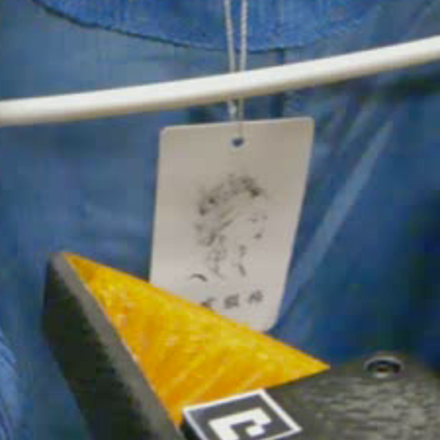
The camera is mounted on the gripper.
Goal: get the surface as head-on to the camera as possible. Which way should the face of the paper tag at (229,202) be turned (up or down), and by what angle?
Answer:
Turn it 33° up
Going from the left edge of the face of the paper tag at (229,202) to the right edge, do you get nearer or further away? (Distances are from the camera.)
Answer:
Further away
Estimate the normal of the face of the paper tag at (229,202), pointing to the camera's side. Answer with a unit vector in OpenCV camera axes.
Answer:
(0.26, 0.55, -0.80)
